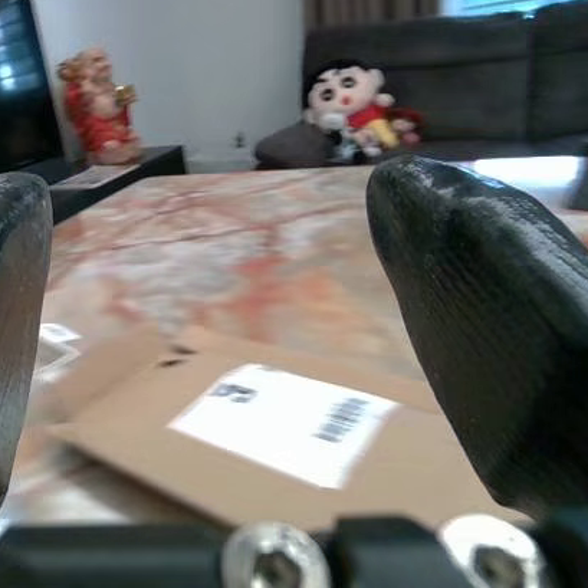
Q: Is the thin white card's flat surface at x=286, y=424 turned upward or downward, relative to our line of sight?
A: Up.
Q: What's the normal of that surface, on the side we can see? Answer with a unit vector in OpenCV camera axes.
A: x=-0.07, y=-0.92, z=-0.39
